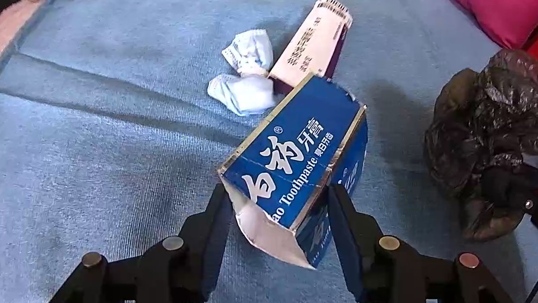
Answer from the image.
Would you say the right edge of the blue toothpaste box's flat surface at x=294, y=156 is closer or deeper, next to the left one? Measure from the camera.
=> Deeper.
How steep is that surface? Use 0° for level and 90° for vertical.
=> 7°.
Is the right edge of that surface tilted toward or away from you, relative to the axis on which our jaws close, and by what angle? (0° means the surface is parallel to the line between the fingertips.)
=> 13° away.
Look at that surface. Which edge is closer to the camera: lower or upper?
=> Lower.
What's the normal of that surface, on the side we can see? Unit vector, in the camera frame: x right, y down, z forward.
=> (0.21, -0.48, -0.85)
